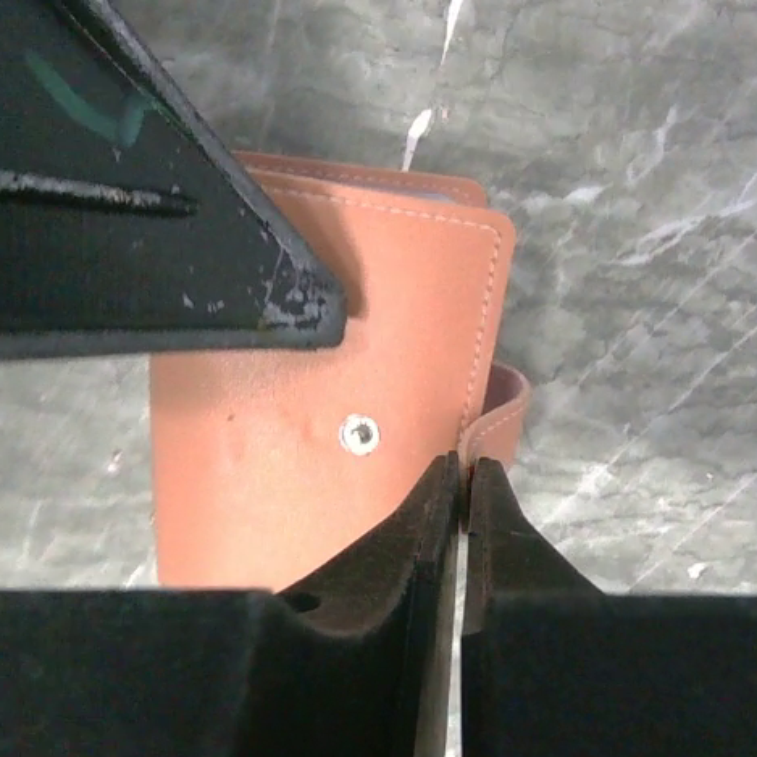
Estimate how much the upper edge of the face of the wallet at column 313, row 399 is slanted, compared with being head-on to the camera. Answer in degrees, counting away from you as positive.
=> -22
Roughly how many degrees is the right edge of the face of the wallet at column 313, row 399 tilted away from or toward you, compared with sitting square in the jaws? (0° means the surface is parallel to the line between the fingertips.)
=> away by 3 deg
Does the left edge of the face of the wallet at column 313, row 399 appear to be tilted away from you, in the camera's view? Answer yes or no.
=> yes
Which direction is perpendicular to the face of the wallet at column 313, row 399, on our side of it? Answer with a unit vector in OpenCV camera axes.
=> (-0.11, 0.34, -0.93)
